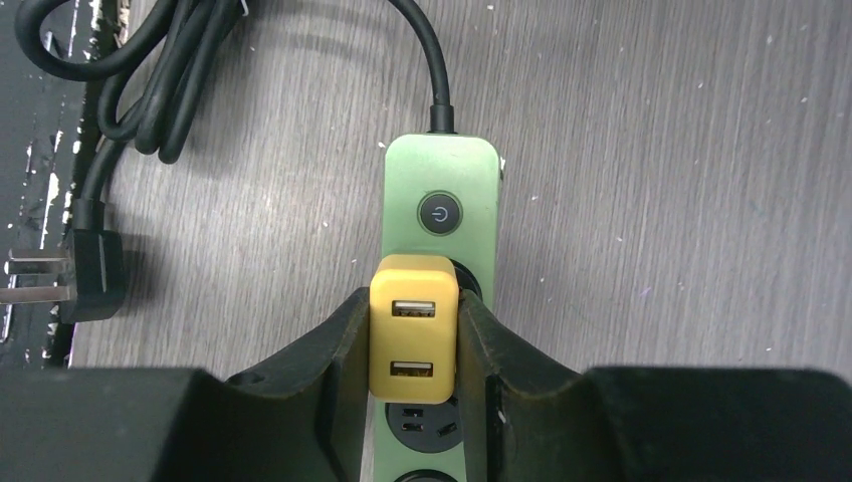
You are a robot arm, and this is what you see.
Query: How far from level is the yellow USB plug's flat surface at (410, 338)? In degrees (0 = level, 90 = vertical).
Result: 11°
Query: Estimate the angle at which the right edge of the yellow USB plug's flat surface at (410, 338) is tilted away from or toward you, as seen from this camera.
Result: 2° toward me
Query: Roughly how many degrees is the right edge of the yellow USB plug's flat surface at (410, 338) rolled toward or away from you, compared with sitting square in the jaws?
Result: 1° toward me
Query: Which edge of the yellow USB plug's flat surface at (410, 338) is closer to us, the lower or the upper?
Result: The upper edge
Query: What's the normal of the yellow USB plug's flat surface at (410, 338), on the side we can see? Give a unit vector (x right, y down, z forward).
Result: x=-0.01, y=0.10, z=-1.00
